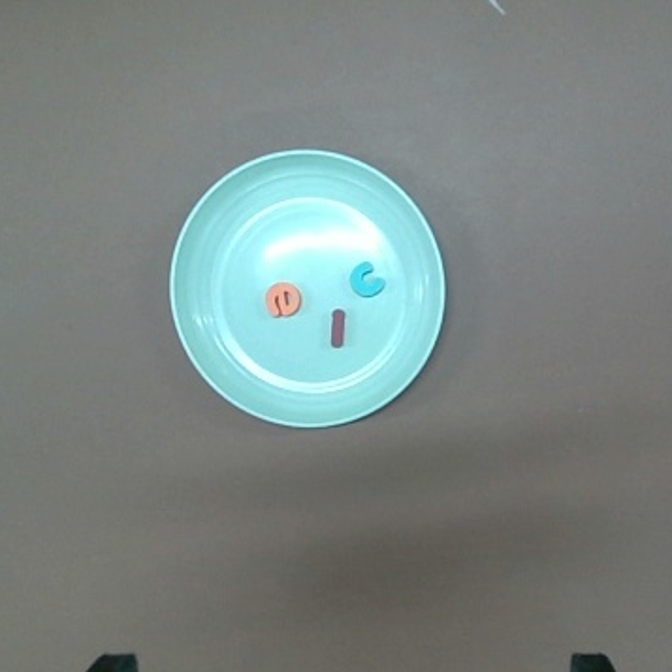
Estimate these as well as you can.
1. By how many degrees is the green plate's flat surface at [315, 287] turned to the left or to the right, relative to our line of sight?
to the left by 7 degrees
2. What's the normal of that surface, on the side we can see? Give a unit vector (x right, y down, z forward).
[-0.09, 0.06, -0.99]
